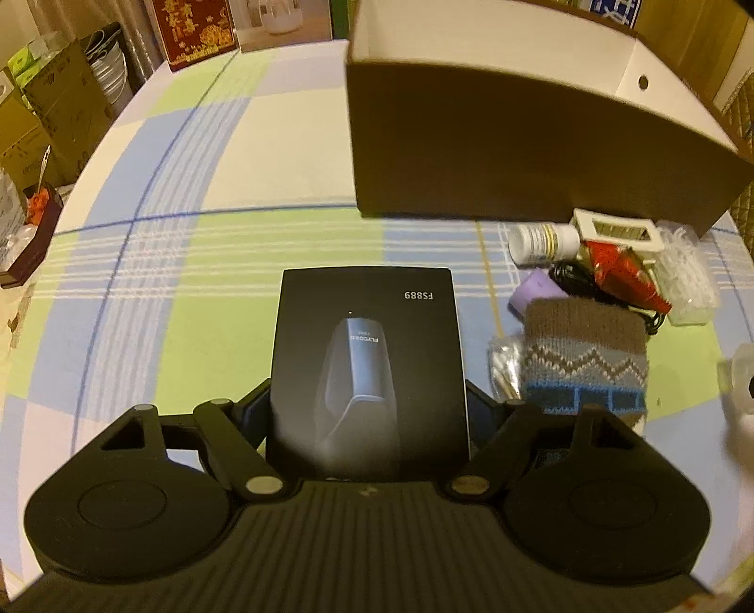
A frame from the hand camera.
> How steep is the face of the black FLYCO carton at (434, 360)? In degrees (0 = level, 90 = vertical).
0 deg
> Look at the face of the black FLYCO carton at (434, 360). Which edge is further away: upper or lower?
upper
